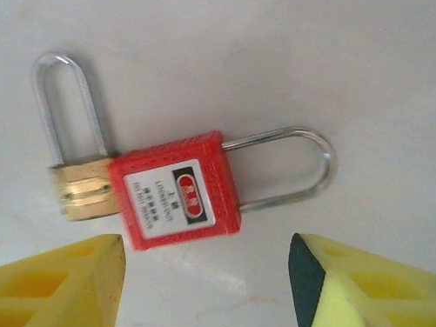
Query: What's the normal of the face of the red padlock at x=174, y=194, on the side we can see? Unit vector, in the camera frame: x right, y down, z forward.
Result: (-0.10, 0.28, -0.96)
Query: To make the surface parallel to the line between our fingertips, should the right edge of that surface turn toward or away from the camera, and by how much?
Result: turn it 8° away from the camera
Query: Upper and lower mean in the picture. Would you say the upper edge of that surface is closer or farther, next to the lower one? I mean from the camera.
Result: closer
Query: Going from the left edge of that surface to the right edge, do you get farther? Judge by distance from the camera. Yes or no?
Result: no
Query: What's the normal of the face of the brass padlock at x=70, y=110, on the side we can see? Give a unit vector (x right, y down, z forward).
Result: (-0.11, 0.27, -0.96)
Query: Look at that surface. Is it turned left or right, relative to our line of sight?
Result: left
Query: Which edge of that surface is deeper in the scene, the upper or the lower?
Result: lower
